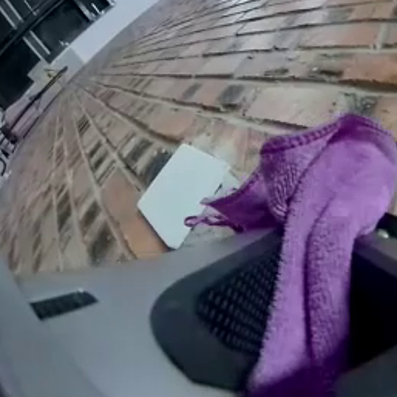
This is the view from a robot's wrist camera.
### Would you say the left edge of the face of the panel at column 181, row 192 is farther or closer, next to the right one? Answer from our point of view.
farther

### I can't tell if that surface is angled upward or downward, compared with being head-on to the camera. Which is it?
up

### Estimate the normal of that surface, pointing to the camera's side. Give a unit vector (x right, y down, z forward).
[-0.64, -0.41, -0.65]

